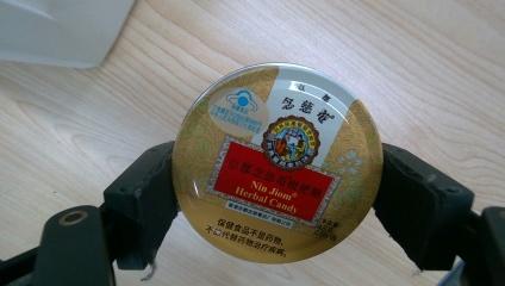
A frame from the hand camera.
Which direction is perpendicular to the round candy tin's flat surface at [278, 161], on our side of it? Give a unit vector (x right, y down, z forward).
[0.03, 0.25, -0.97]
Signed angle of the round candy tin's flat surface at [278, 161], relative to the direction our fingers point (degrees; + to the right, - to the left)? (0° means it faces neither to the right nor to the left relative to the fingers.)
1
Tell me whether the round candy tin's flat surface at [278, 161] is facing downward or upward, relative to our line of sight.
Downward.
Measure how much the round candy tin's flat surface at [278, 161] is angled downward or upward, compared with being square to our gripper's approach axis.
3° upward.
